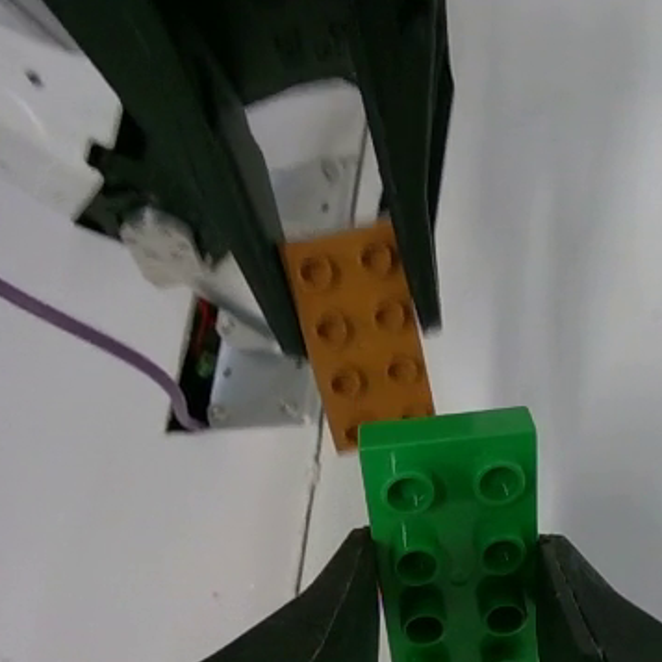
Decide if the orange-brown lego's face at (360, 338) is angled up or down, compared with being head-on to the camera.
Down
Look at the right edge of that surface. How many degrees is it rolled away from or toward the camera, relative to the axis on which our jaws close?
Away by 10 degrees
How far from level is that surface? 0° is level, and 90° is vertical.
54 degrees
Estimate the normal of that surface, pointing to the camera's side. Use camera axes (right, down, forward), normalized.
[0.01, 0.27, -0.96]
